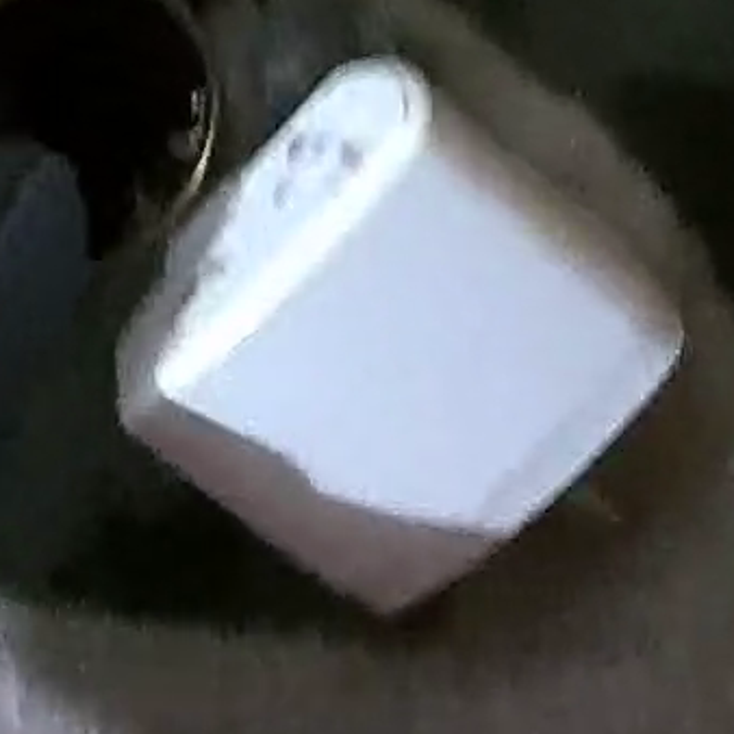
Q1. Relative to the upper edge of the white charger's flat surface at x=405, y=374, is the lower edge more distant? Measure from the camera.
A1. yes

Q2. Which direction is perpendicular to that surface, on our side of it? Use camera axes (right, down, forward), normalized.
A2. x=0.02, y=0.52, z=-0.86

